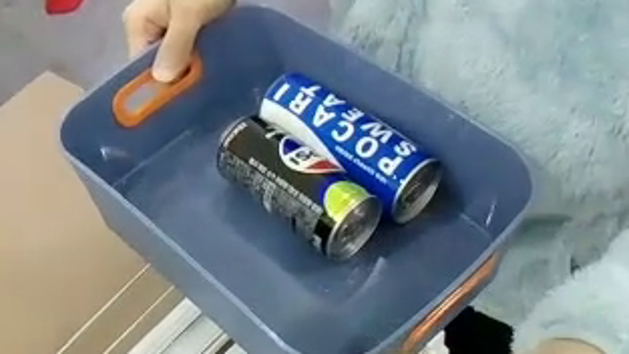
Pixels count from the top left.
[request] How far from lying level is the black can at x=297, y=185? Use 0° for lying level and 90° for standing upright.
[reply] 3°
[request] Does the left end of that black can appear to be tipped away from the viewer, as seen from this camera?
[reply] yes
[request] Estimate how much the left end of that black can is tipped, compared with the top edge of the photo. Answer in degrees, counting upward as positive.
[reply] 36
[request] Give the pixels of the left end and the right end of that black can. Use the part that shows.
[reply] x=224, y=133 and x=369, y=238
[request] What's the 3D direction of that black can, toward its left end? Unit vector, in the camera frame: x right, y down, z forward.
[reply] x=-0.72, y=-0.52, z=0.46
